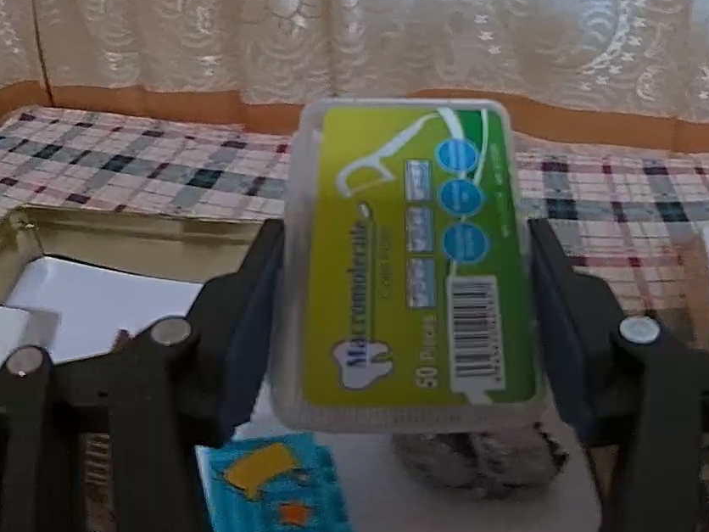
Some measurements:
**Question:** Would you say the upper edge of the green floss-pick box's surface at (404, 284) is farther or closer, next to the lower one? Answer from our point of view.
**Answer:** Farther

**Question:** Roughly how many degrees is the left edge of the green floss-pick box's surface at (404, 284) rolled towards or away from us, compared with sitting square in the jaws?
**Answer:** 3 deg towards

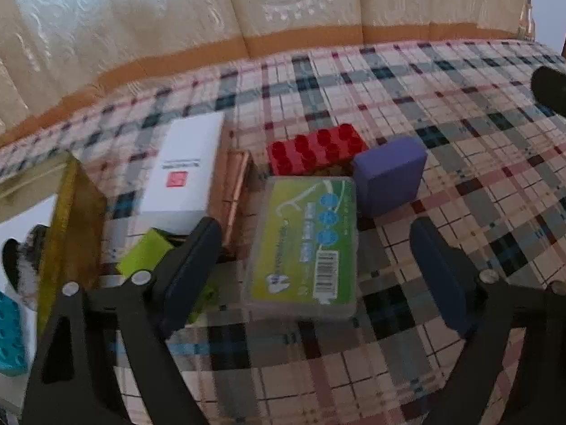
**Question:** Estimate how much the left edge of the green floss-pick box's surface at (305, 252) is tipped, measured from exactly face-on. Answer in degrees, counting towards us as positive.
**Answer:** -5

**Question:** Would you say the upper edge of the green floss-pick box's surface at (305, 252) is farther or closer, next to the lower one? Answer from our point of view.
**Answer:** Farther

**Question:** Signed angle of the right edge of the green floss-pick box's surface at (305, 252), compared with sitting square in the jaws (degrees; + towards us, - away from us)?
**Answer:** 4

